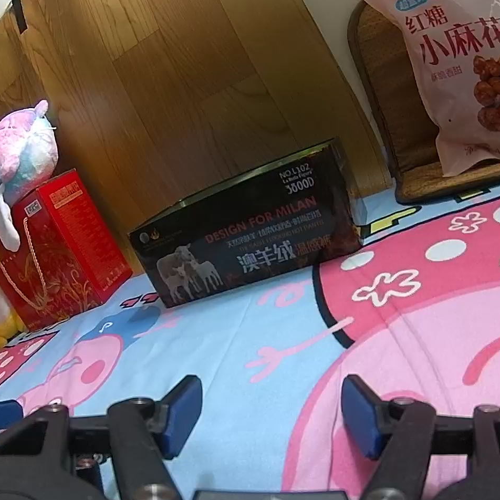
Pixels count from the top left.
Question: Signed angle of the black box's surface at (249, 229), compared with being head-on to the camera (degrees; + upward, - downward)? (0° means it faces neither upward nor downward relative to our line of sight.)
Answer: -20

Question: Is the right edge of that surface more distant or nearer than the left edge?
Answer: nearer

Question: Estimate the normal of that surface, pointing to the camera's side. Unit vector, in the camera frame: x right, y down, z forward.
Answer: x=-0.29, y=0.37, z=-0.88

